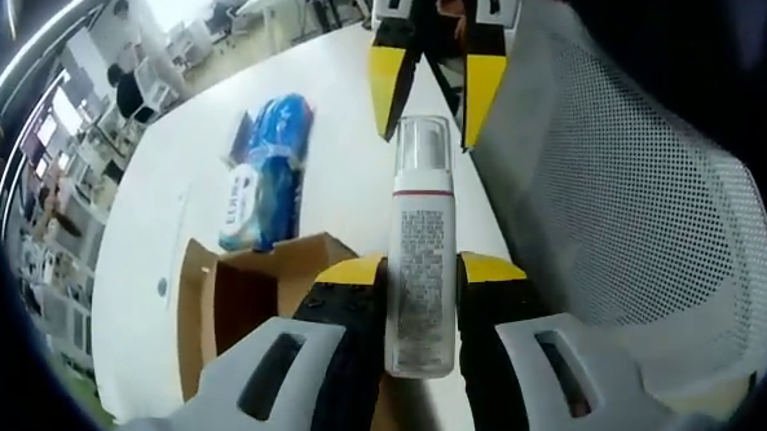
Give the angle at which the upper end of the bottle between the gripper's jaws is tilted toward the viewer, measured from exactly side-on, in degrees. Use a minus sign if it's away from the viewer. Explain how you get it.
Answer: Ends: upper [429, 116]; lower [413, 378]
Axis, lower to upper (right, down, forward): (0.12, -0.95, 0.30)
Result: -14
